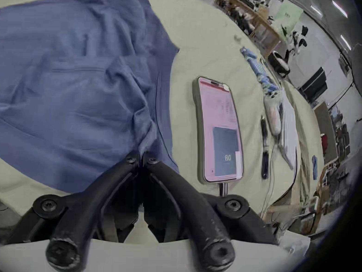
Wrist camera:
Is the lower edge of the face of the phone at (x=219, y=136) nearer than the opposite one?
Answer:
yes
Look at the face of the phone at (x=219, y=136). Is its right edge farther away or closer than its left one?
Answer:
farther away
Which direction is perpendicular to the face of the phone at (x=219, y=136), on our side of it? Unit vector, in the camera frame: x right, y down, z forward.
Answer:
[0.45, -0.28, -0.85]
